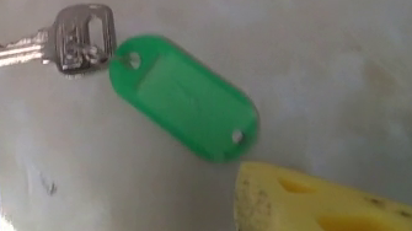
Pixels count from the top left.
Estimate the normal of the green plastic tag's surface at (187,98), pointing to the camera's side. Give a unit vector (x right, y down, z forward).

[-0.03, -0.12, -0.99]

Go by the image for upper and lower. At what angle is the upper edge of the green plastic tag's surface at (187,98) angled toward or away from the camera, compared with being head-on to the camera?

away from the camera by 9°

